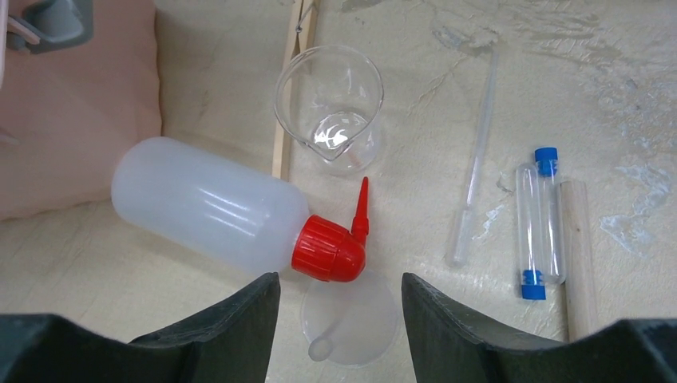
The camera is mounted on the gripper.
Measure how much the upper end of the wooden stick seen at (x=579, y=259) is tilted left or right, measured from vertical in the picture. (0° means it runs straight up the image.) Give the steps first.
Ends: upper (x=573, y=180); lower (x=584, y=343)
Result: 4 deg left
